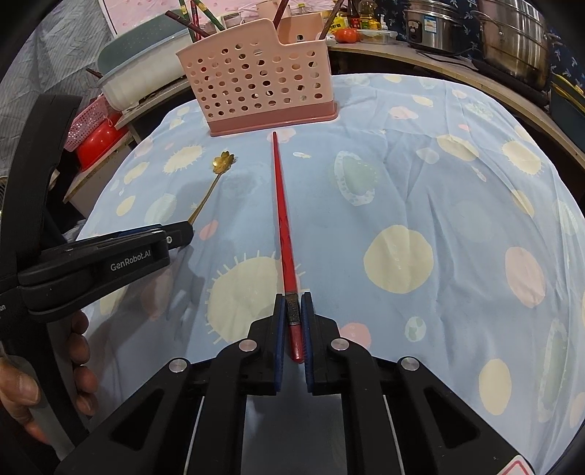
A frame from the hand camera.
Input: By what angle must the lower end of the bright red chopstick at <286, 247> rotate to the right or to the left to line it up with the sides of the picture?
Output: Turn it left by 6 deg
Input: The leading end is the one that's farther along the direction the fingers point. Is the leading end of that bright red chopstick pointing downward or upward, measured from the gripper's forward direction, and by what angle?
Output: Up by 39 deg
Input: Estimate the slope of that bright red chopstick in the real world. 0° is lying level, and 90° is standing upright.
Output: 2 deg
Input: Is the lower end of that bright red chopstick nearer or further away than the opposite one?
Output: Nearer
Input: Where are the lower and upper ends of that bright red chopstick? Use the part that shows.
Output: <299, 363> and <274, 131>
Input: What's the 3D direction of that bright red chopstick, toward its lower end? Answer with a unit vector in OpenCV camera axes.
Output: (0.10, 0.78, -0.62)
